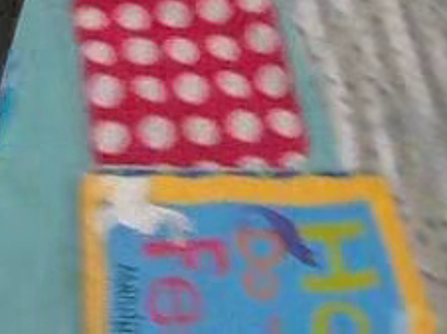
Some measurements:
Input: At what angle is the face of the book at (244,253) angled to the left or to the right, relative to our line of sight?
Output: to the right by 21°
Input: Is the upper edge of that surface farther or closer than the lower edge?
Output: farther
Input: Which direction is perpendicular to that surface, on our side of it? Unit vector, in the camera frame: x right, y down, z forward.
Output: (0.31, -0.50, -0.81)
